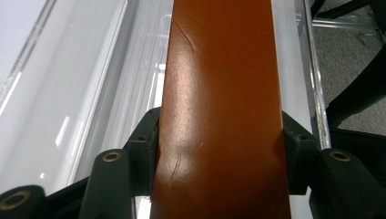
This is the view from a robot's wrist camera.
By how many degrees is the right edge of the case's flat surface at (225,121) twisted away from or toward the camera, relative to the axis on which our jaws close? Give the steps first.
Normal (right, down, forward): x=-0.05, y=-0.30, z=-0.95
Line between the fingertips: x=1.00, y=0.01, z=0.00
Result: Toward by 3°
